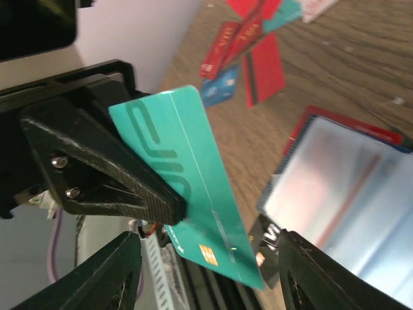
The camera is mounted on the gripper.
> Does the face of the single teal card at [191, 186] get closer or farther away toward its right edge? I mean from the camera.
Closer
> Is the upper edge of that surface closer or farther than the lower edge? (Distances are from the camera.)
Closer
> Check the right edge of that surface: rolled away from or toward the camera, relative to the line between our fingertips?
Toward the camera
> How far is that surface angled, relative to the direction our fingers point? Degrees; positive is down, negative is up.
11
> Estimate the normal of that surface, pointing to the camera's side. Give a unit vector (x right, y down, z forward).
[-0.56, 0.49, -0.67]
